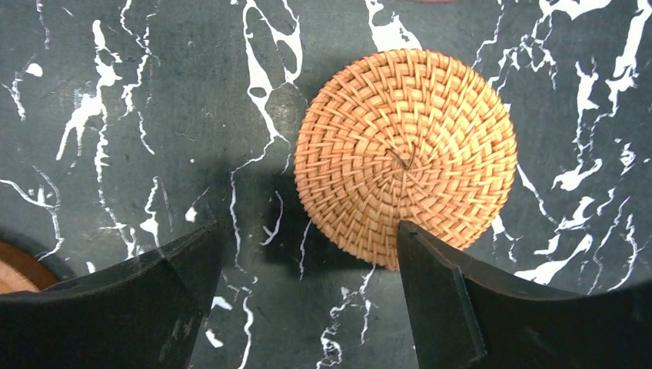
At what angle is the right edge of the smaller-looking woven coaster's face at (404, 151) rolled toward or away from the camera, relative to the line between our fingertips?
1° toward
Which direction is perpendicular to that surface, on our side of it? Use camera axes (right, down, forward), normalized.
(-0.01, 0.21, -0.98)
